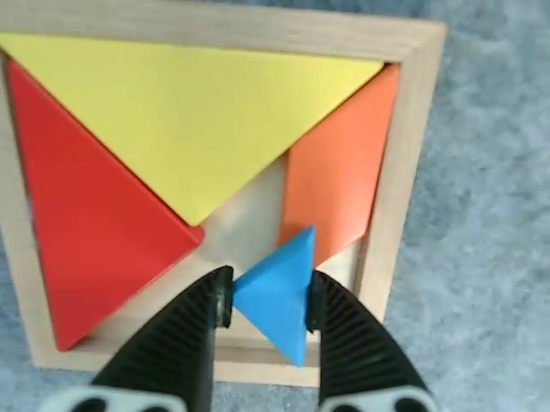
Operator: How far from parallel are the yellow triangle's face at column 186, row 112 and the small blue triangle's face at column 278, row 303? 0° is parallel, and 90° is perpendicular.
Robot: 5 degrees.
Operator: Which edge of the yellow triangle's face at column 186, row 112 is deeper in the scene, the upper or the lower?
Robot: Lower.
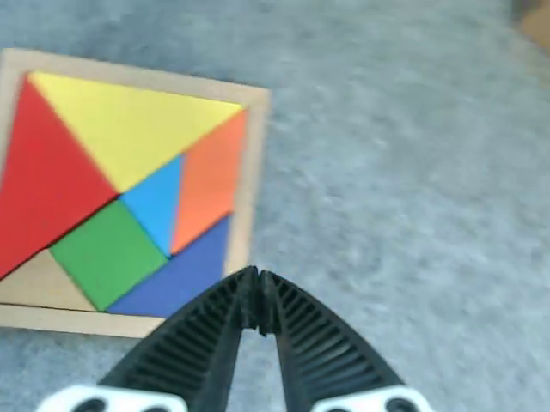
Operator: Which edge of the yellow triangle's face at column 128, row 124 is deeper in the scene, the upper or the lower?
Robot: Upper.
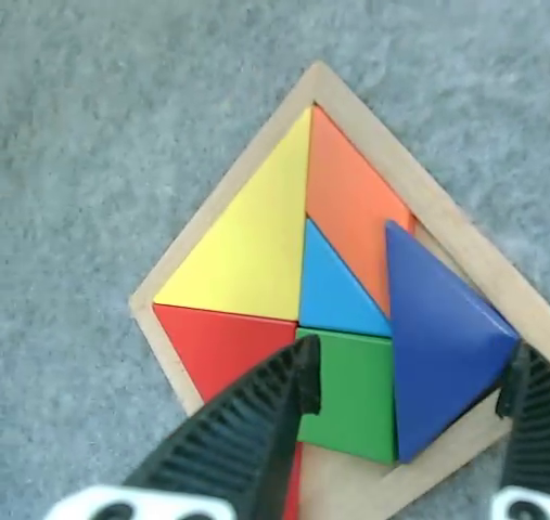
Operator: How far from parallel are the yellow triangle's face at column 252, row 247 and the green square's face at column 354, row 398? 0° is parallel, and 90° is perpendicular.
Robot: 6 degrees.
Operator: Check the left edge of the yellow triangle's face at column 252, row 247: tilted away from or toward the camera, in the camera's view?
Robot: Away.
